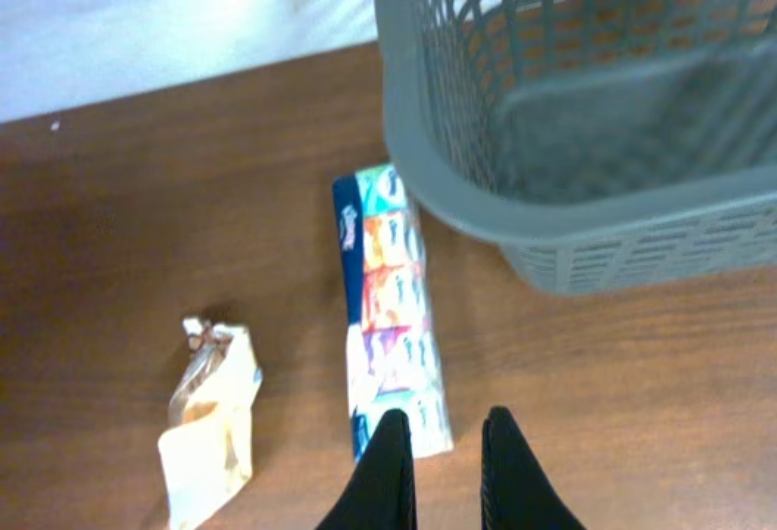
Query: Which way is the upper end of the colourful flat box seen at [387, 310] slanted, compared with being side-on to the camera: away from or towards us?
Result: Away
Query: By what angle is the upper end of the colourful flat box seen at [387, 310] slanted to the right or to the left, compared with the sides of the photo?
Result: 6° left
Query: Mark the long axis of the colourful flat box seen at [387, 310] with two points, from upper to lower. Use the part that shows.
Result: [371, 165] and [404, 461]
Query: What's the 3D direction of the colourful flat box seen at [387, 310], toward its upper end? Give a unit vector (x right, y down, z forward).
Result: x=-0.11, y=-0.93, z=0.35
